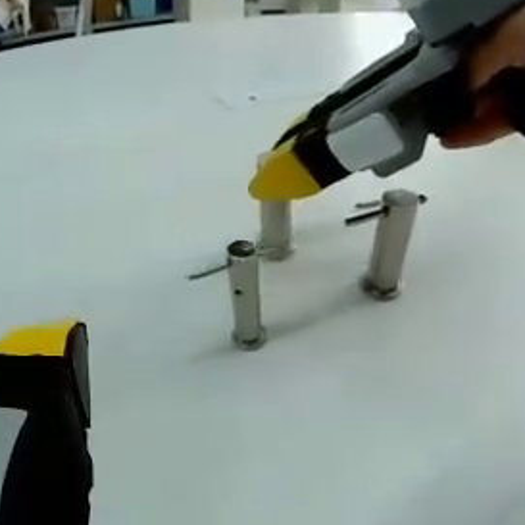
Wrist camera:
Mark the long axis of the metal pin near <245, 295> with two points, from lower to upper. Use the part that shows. <250, 349> and <241, 241>
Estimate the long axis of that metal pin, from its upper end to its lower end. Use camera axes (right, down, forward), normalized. (0.02, 0.73, 0.68)
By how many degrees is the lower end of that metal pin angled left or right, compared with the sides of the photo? right by 5 degrees
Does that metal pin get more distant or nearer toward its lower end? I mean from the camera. more distant
